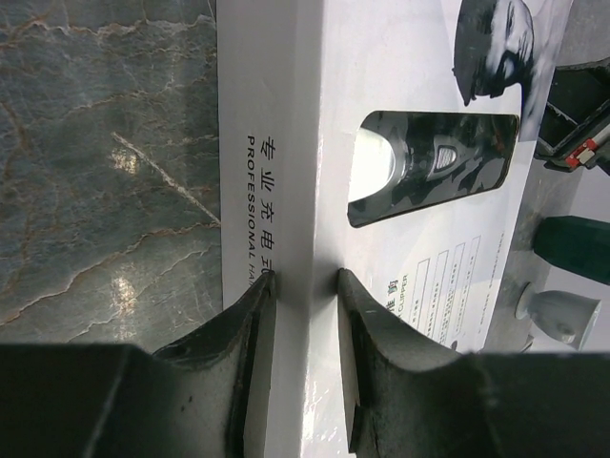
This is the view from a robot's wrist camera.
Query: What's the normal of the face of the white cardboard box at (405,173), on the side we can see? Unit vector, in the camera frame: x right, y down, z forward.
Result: [0.65, 0.28, -0.70]
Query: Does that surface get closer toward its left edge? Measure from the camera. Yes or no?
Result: Yes
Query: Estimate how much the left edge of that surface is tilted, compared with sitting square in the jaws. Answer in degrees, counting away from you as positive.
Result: -42
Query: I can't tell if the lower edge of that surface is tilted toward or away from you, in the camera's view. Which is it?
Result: Away
